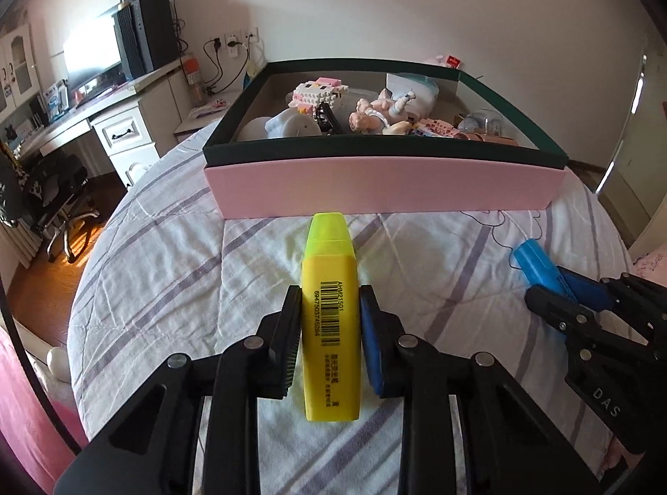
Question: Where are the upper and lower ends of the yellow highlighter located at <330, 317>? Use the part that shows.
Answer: <329, 212> and <331, 421>

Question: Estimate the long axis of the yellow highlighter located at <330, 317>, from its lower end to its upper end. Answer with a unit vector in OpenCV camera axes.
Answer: x=-0.02, y=-0.88, z=0.47

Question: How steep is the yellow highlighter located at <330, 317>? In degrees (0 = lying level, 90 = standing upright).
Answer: 9°

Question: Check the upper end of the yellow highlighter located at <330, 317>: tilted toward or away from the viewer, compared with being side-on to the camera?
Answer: away from the viewer

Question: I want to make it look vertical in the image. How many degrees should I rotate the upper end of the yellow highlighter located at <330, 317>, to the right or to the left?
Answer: turn it to the right by 1°

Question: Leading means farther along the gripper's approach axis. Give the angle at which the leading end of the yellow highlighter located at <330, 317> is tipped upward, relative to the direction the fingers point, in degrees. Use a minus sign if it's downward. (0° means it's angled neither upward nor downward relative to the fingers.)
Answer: 42

